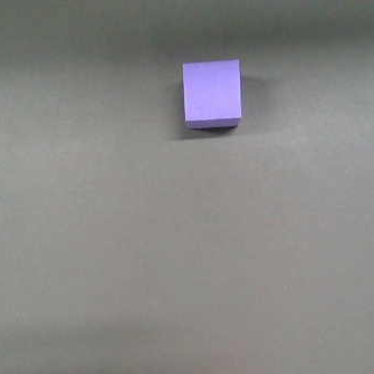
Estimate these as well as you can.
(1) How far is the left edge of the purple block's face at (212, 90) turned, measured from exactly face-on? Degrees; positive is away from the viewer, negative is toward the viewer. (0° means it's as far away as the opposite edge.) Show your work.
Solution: Normal (right, down, forward): [-0.10, 0.00, -0.99]
Result: 3
